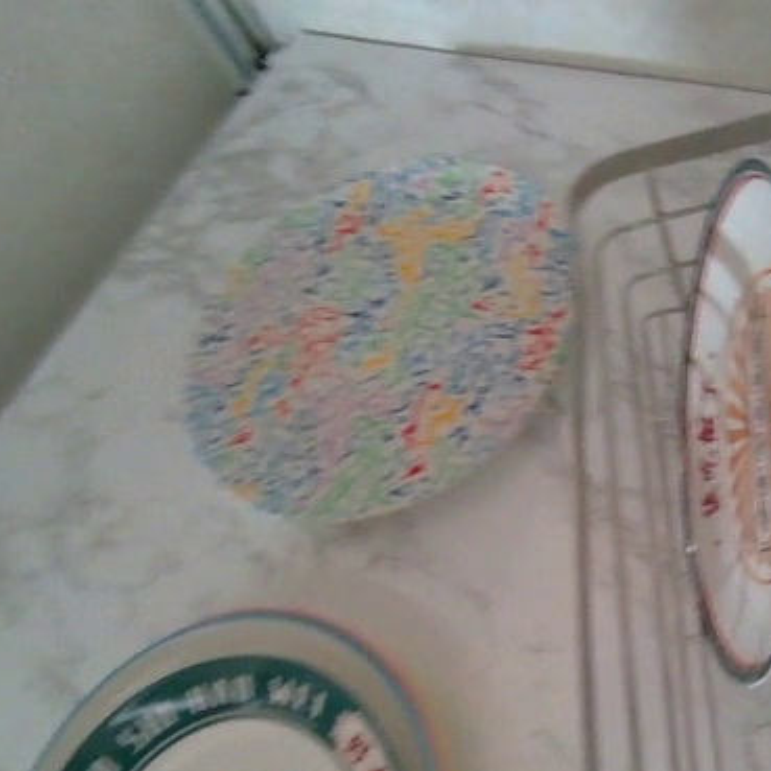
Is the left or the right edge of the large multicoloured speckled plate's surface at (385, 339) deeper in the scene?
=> Left
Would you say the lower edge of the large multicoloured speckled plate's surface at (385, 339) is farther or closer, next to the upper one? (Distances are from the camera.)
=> Closer
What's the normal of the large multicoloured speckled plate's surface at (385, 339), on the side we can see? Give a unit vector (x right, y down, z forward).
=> [-0.45, -0.52, -0.73]
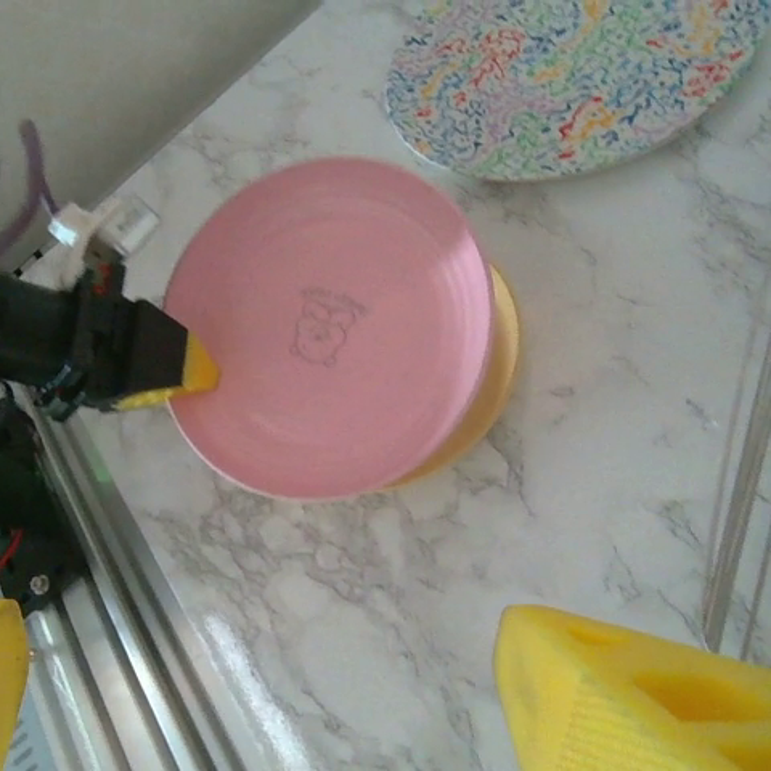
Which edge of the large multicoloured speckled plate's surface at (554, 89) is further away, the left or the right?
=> Left
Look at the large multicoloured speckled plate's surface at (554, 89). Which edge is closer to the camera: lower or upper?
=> Lower
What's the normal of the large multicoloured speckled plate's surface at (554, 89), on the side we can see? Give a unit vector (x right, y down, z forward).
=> [-0.25, -0.42, -0.87]
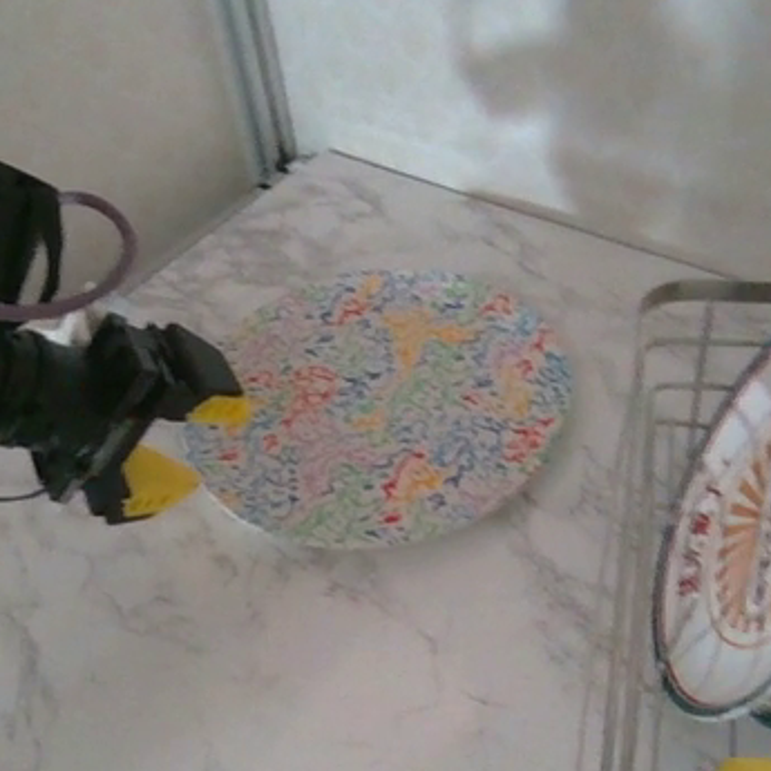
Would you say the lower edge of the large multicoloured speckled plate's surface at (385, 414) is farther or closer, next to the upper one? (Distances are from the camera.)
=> Closer
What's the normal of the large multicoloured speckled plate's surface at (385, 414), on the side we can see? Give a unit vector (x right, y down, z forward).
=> [-0.12, -0.71, -0.69]
